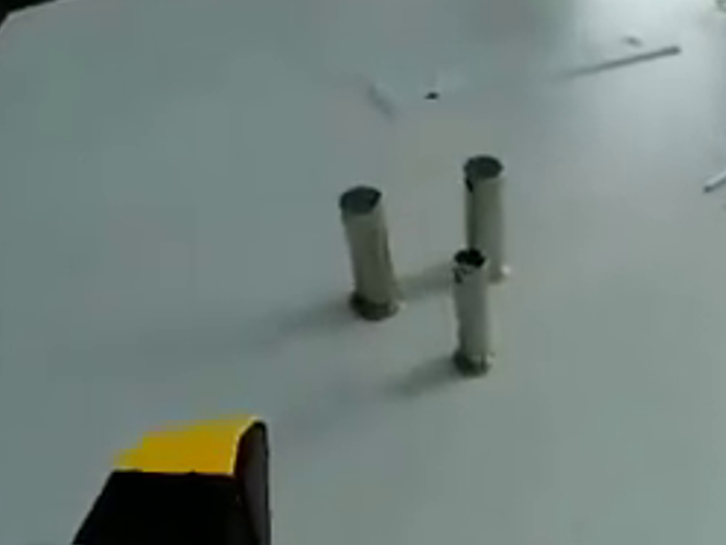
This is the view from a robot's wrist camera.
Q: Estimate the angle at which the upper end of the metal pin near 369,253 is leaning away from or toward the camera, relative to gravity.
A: Away from the camera by 1 degree
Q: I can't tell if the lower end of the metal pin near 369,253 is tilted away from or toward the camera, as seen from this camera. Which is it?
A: Away from the camera
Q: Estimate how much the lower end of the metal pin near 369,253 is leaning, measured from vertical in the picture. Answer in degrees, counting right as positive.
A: 8
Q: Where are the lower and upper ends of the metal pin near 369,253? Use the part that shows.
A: 379,319 and 359,187
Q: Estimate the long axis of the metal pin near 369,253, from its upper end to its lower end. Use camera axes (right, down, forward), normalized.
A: [0.12, 0.74, 0.66]
